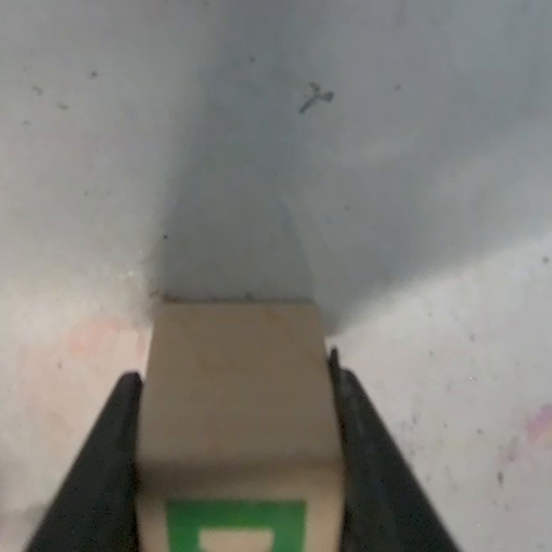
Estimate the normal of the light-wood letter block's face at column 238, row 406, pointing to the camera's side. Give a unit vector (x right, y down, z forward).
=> [0.03, -0.82, -0.57]
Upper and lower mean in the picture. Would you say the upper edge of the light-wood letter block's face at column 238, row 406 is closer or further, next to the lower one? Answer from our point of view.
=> Further.
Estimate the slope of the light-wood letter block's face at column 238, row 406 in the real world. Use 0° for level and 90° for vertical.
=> 86°.
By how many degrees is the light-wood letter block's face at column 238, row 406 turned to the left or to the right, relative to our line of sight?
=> 0°.
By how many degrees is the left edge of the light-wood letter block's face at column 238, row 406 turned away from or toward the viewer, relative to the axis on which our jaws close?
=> 1° away.
